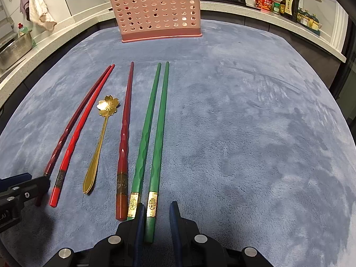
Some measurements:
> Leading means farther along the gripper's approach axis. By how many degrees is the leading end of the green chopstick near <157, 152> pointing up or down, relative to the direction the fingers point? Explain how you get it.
Ends: upper <167, 61>; lower <148, 243>
Axis, lower to upper (right, down, forward): x=0.02, y=-0.78, z=0.63
Fingers: x=-0.12, y=-0.05, z=0.99
Result: up by 49 degrees
